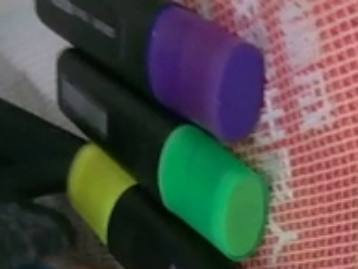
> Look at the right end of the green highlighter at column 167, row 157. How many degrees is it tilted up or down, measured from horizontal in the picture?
down by 38 deg
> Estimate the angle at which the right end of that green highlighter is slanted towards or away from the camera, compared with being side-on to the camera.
towards the camera by 54 deg
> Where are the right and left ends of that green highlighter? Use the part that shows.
column 267, row 235 and column 52, row 67
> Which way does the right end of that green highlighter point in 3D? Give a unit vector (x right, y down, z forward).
(0.49, 0.35, -0.79)
